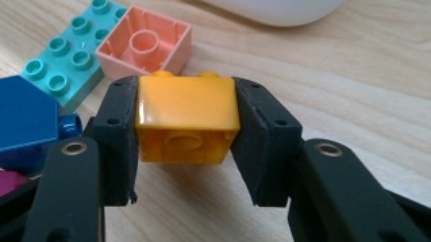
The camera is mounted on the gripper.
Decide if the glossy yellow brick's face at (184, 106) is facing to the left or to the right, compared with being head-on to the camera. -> right
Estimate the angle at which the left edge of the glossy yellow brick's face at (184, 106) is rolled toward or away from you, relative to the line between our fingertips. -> 3° toward
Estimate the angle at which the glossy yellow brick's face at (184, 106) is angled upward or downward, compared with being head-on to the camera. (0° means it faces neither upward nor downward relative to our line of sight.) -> 31° up
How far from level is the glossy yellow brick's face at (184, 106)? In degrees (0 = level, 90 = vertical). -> 9°
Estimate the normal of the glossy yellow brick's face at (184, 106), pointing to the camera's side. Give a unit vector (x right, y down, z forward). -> (0.21, -0.47, -0.86)
